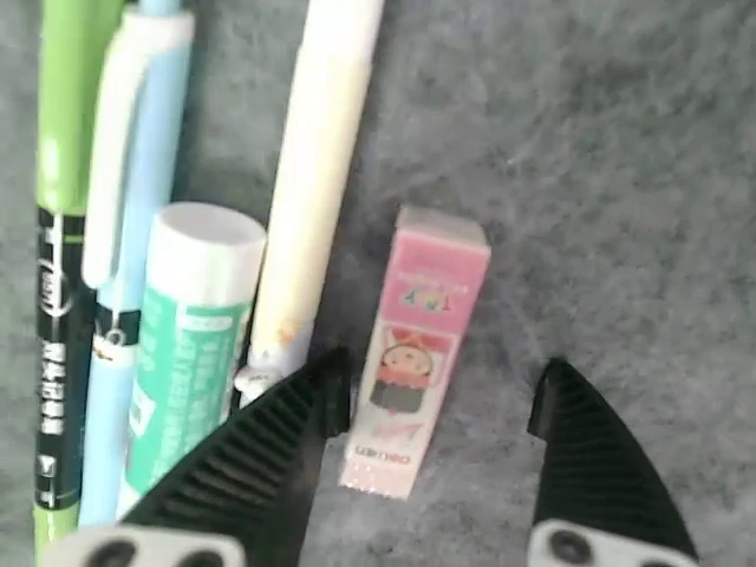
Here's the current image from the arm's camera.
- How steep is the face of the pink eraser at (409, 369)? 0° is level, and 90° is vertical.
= 2°
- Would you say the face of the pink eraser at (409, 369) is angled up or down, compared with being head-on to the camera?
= down
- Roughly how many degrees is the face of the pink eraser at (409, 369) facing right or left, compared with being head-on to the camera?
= 0°
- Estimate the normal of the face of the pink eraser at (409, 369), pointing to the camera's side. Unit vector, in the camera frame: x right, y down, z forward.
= [-0.06, 0.40, -0.92]
